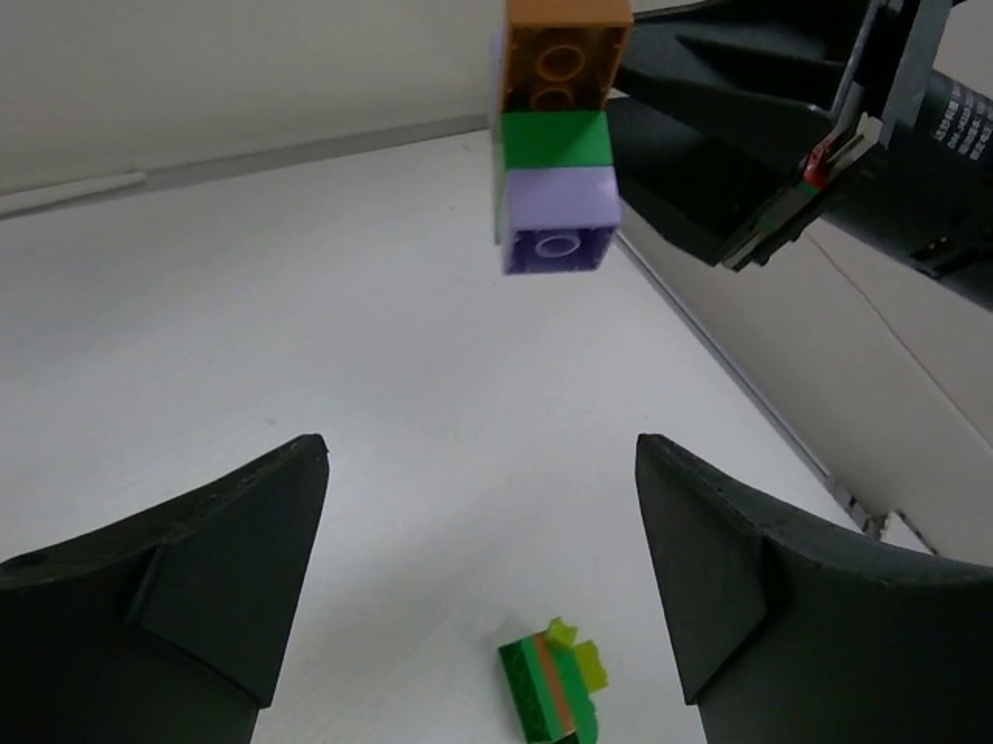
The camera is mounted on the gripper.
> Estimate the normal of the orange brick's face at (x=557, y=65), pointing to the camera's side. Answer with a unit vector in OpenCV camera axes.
(0.07, 0.95, -0.31)
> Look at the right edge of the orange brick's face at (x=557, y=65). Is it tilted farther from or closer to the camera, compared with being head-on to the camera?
Farther
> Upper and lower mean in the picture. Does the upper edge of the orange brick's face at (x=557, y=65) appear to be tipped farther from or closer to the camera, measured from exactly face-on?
Closer
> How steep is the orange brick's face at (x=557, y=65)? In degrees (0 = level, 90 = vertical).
77 degrees
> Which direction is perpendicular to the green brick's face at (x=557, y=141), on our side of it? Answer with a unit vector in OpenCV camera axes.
(0.00, -0.23, -0.97)
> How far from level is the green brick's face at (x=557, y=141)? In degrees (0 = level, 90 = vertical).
35 degrees
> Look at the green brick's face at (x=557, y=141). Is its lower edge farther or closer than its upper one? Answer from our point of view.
Closer
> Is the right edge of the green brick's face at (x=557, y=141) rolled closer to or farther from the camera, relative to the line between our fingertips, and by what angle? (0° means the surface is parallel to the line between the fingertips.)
1 degree farther
